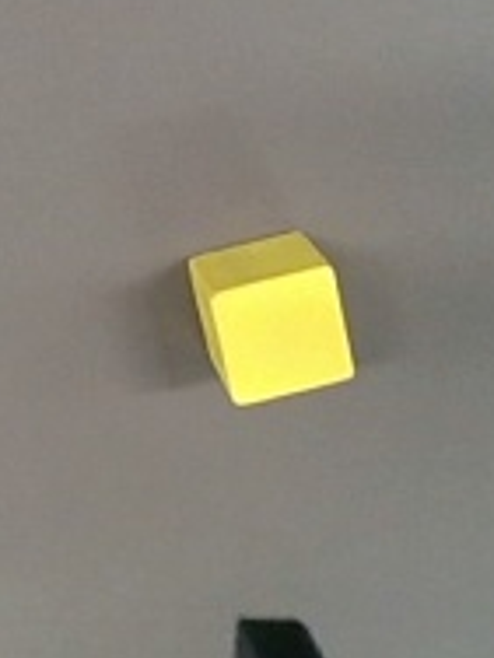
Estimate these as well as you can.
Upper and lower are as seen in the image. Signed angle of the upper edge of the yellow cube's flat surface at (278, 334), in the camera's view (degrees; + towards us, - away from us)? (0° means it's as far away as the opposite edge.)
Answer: 21
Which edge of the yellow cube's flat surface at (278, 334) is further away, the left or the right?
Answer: The right edge.
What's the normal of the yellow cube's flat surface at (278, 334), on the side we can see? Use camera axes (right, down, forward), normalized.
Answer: x=0.21, y=0.35, z=-0.91
